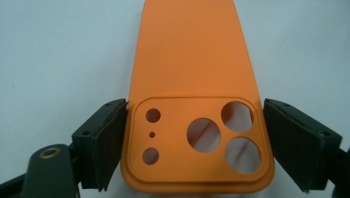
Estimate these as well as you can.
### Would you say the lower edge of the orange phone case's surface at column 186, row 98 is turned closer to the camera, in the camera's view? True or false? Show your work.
Normal (right, down, forward): [-0.02, -0.49, -0.87]
Result: true

